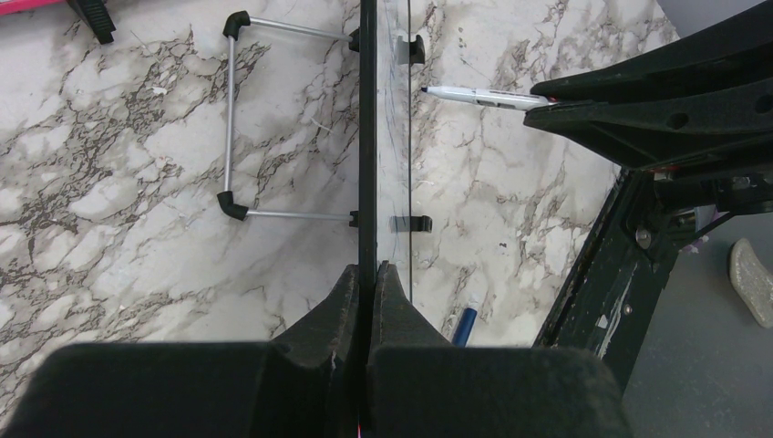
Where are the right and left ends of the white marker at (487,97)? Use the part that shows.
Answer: (556,106) and (421,89)
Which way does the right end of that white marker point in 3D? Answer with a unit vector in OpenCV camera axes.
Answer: (0.99, 0.14, -0.08)
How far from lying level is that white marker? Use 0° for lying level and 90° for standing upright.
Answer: 29°.
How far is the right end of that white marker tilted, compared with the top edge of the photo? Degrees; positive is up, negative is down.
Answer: -7
